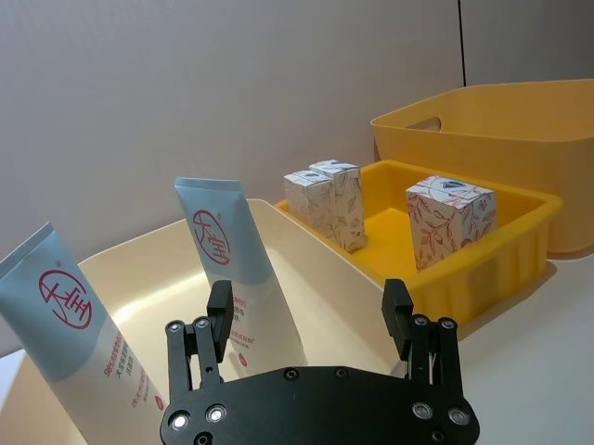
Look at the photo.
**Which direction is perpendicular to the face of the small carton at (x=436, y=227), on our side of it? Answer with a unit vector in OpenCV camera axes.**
[-0.89, 0.38, -0.27]

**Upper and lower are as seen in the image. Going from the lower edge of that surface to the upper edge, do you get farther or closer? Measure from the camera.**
closer

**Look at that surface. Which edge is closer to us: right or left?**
right

